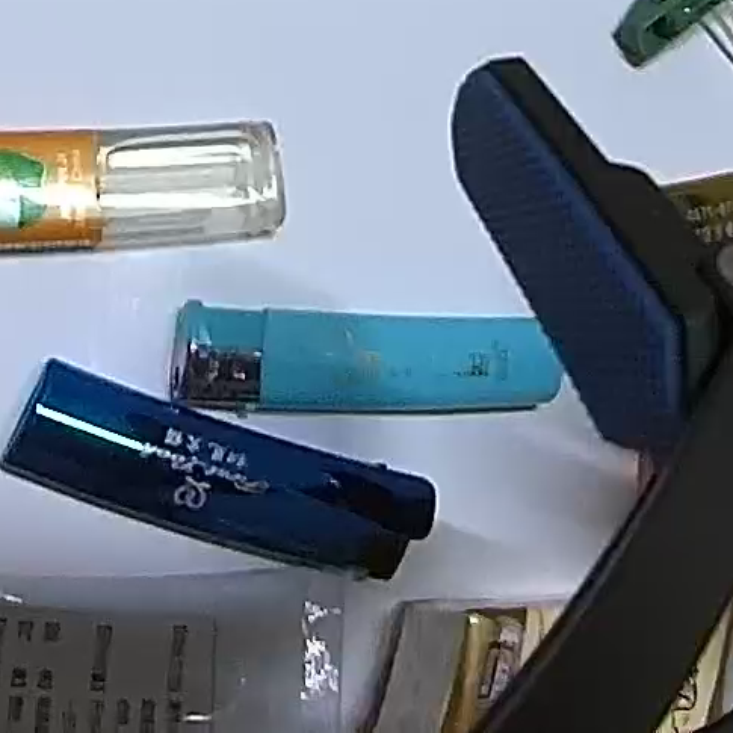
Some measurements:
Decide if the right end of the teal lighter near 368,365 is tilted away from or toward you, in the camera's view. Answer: away
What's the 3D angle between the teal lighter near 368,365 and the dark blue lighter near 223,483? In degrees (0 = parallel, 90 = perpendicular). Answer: 17 deg
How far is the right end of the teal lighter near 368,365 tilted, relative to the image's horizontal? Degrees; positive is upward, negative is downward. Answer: 1
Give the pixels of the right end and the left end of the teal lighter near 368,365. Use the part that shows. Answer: 564,353 and 170,360
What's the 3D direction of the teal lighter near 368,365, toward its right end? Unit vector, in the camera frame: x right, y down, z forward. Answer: (0.92, 0.02, 0.40)
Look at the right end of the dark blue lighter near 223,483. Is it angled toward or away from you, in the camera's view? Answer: away
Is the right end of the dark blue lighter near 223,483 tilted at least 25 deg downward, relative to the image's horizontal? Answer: no
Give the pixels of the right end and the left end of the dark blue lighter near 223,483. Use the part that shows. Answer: 428,534 and 23,411
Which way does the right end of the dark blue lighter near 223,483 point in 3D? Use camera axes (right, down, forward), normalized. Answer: (0.88, 0.31, 0.36)
